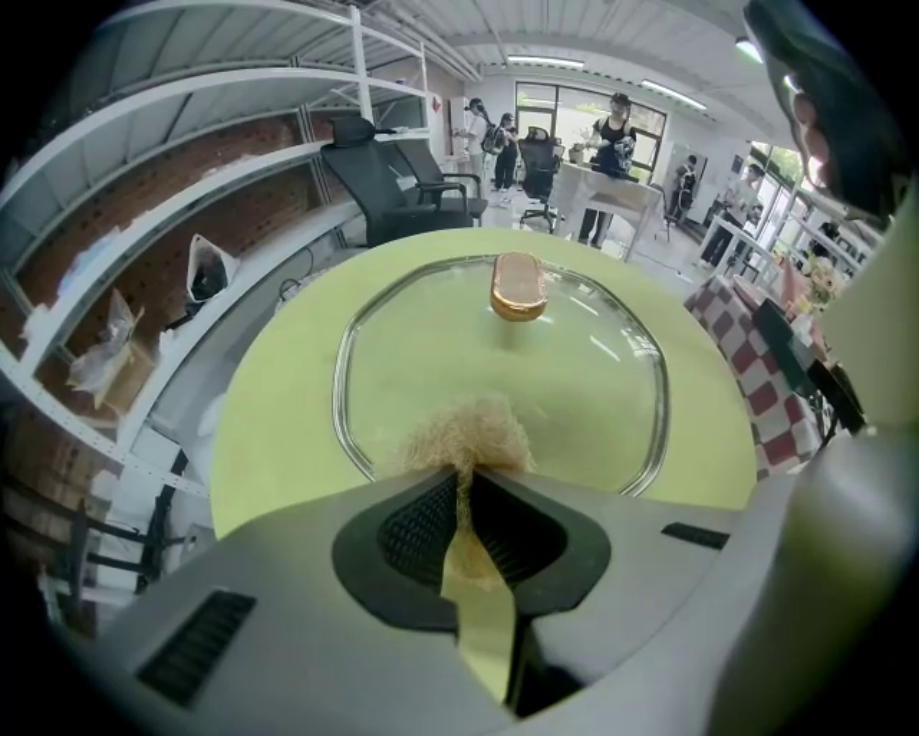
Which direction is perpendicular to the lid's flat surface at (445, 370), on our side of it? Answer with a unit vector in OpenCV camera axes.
x=-0.04, y=-0.57, z=-0.82
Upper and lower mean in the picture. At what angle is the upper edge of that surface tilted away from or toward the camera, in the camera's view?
Away by 35 degrees.
